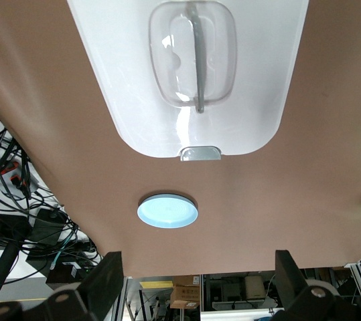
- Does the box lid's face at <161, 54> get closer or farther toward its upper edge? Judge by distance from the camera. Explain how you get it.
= Normal (right, down, forward): x=-0.04, y=0.73, z=-0.68
Result: Closer.
